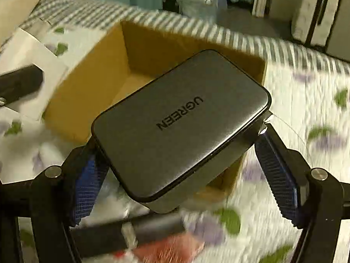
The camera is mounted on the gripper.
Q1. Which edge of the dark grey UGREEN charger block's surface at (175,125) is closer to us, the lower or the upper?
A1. Lower

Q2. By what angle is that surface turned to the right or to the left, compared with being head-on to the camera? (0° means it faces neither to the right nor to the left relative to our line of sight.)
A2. Left by 5°

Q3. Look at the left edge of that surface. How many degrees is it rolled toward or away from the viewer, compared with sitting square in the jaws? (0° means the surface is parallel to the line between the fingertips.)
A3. Away by 3°

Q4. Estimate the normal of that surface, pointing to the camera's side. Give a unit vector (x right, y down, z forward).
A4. [-0.09, -0.34, -0.94]

